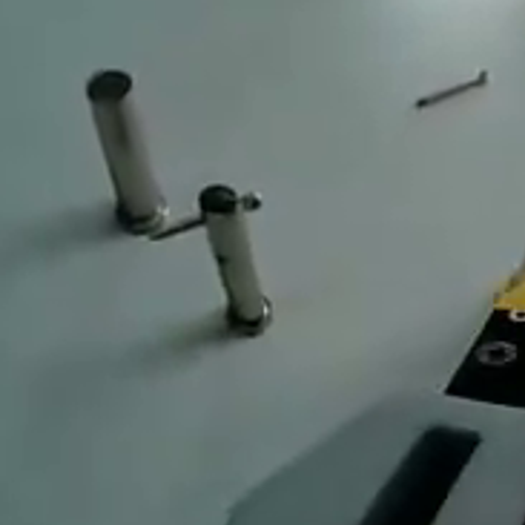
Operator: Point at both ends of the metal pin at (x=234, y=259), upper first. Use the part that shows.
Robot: (x=218, y=184) and (x=255, y=333)
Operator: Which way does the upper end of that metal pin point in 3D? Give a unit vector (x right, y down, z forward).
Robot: [-0.09, -0.61, -0.79]
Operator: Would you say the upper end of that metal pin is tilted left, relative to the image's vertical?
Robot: yes
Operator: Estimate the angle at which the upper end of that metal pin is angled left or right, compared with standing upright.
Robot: 0°
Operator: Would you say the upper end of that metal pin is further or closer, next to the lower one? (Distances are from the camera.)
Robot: closer
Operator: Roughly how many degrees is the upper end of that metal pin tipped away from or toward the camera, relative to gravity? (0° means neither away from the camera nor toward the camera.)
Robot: 0°
